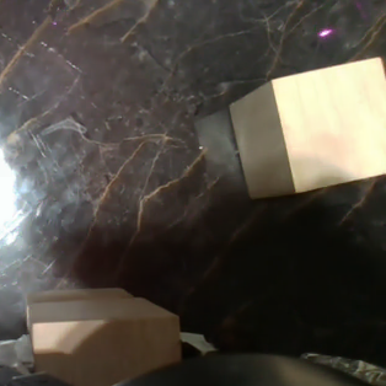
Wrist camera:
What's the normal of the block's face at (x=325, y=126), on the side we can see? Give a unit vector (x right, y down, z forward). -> (0.31, -0.05, -0.95)
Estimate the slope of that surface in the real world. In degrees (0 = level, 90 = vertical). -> 1 deg.
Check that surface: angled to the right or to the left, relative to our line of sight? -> Right.
